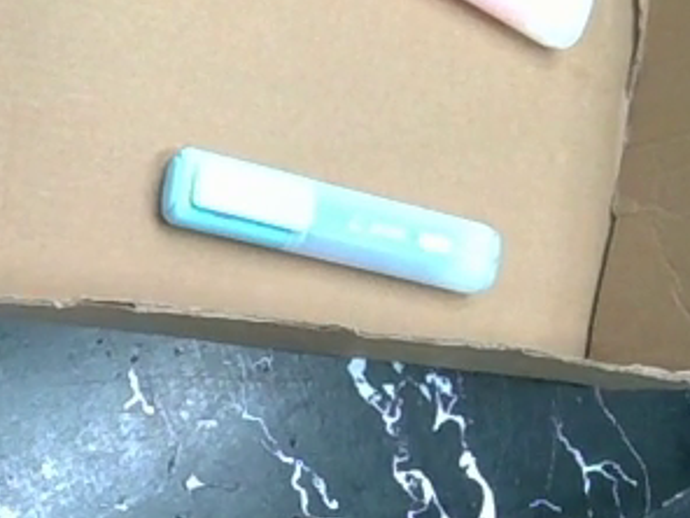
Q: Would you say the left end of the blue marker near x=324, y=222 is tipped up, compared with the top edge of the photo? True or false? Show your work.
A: Ends: left x=161, y=180; right x=500, y=269
Result: True.
